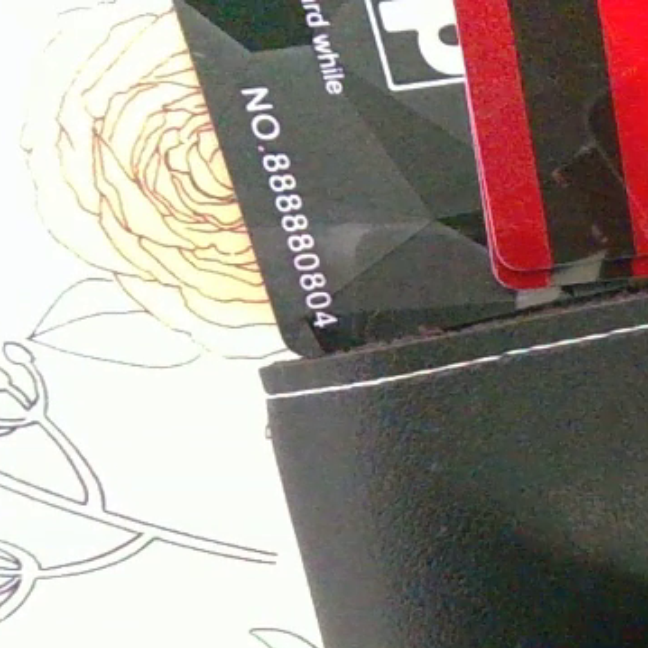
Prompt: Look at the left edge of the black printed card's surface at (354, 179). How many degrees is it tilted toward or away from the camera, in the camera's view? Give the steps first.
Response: Normal (right, down, forward): (-0.10, 0.01, -0.99)
Result: Away from the camera by 3°

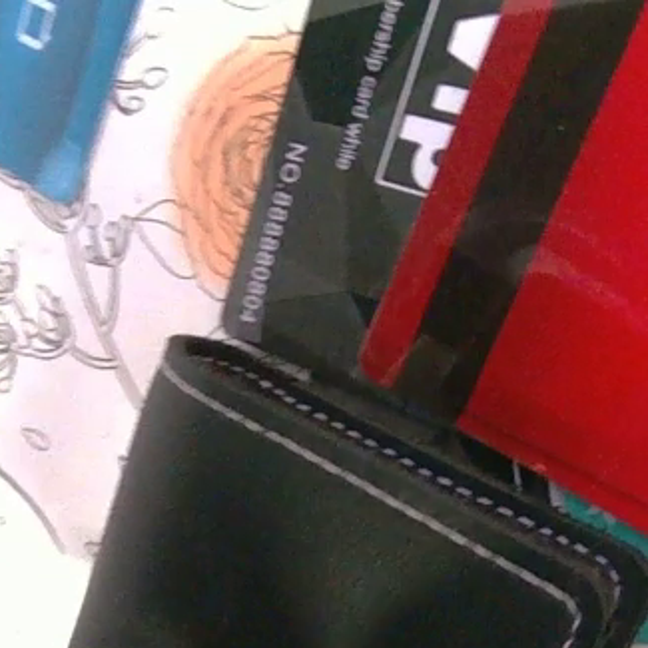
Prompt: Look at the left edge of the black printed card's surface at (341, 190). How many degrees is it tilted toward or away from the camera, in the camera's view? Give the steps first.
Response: Normal (right, down, forward): (-0.51, -0.07, -0.86)
Result: Away from the camera by 30°

